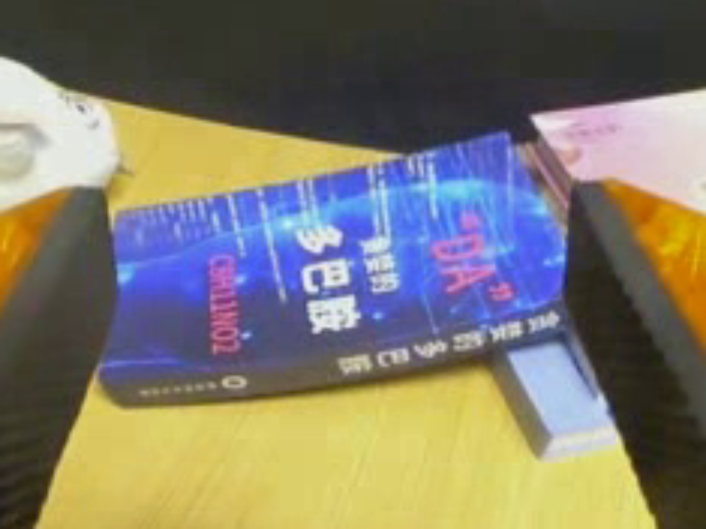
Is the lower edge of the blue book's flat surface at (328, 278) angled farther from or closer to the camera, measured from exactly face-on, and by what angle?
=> 40° closer to the camera.
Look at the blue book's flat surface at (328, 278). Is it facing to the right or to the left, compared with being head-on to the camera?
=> To the left.
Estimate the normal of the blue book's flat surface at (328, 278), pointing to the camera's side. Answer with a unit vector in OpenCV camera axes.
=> [-0.22, -0.64, -0.74]
